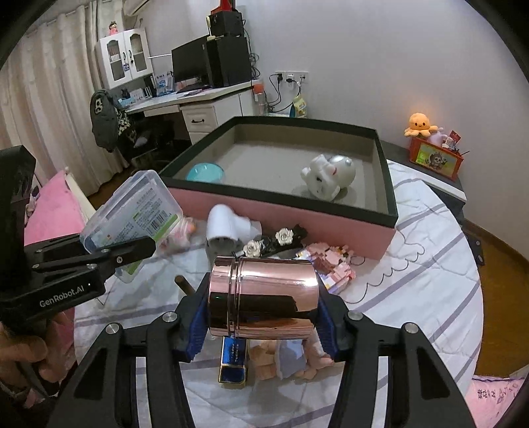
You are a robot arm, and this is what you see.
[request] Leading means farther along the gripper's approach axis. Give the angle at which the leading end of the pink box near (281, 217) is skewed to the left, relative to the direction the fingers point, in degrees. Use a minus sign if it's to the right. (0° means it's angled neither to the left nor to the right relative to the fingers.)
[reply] 69
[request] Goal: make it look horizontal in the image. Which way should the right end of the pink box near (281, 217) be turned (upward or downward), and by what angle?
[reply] Turn it up by 12 degrees.
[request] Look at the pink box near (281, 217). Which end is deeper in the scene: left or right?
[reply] Left.
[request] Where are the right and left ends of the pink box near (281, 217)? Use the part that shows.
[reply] (392, 243) and (168, 194)
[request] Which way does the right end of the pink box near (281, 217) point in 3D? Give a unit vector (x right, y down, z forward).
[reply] x=0.93, y=0.20, z=-0.30
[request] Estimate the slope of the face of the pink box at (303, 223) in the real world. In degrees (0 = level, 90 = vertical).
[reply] 88 degrees.
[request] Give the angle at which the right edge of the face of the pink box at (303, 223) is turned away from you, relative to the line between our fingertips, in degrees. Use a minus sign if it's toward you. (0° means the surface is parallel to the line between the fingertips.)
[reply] -22
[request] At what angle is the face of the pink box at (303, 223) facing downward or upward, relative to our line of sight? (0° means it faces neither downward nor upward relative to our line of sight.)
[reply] Down by 44 degrees.
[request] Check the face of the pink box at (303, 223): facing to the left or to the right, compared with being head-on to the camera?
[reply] Left.
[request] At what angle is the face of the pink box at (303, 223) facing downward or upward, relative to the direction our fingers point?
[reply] Down by 33 degrees.
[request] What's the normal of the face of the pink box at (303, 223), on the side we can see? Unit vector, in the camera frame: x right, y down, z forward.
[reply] x=-0.36, y=0.65, z=-0.68
